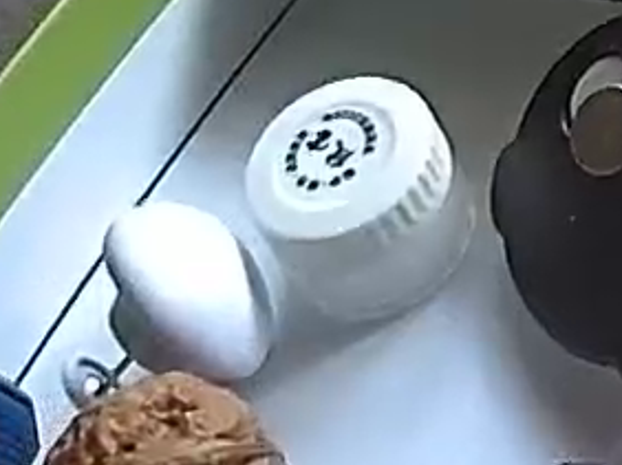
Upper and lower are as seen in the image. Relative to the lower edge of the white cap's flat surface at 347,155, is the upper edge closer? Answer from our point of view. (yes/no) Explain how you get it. Normal (right, down, forward): (-0.40, -0.56, -0.72)
Result: No
